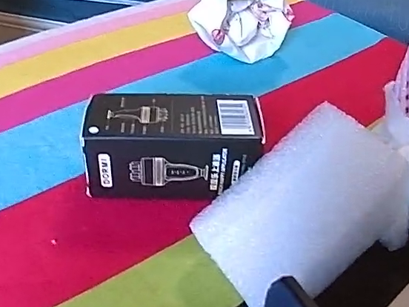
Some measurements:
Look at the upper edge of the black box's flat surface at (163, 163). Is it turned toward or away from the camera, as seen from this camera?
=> toward
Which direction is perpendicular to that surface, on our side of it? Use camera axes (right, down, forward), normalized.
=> [0.06, 0.61, -0.79]
